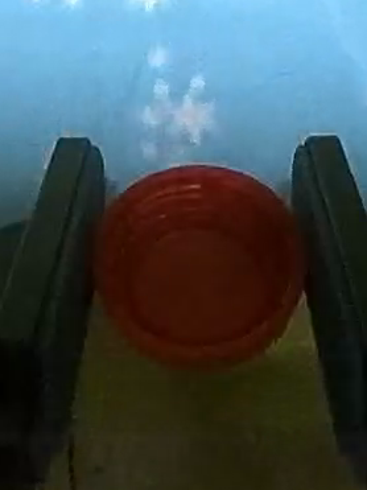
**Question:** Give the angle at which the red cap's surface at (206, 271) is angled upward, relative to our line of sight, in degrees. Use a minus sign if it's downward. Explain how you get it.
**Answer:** Normal (right, down, forward): (0.01, -0.14, -0.99)
Result: 6

